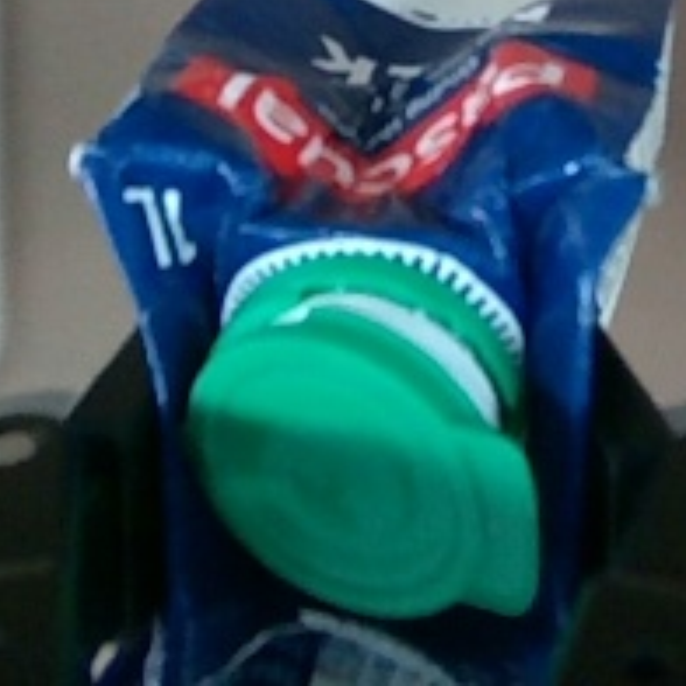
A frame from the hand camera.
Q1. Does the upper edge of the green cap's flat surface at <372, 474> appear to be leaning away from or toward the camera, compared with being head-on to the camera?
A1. Toward

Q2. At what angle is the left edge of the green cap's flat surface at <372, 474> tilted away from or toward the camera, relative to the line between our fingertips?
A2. Away by 13°

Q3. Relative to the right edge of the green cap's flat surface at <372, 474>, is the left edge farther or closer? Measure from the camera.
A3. Farther

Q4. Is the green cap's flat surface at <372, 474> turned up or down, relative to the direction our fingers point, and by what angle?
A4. Down by 2°

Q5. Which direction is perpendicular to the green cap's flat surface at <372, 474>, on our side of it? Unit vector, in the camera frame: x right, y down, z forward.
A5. (-0.30, 0.46, -0.84)

